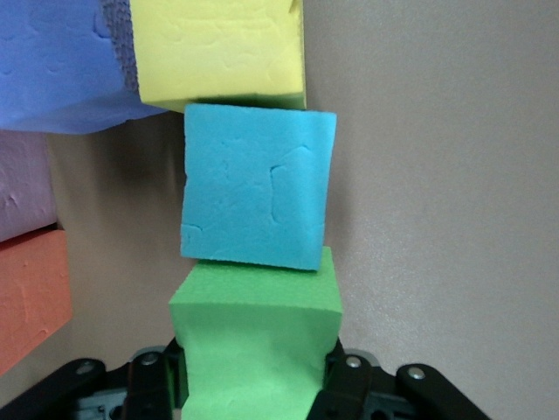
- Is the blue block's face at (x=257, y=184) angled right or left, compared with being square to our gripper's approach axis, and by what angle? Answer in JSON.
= {"direction": "left", "degrees": 4}
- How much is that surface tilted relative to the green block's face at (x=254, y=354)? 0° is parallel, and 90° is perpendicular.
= 6°
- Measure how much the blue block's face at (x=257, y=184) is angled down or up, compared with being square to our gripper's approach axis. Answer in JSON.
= {"direction": "down", "degrees": 5}
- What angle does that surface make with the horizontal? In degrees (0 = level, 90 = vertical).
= 1°
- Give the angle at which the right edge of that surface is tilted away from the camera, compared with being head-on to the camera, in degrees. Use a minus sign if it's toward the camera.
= -8
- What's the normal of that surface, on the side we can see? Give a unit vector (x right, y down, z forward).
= (-0.08, 0.17, -0.98)
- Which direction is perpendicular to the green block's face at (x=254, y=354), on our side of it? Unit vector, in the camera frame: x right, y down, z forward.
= (-0.03, 0.26, -0.97)
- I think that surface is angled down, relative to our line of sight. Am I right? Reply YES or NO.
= YES
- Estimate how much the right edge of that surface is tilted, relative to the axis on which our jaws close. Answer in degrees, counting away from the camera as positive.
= -1
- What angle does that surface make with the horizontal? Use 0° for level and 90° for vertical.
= 6°
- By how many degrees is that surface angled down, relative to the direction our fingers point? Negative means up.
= 11
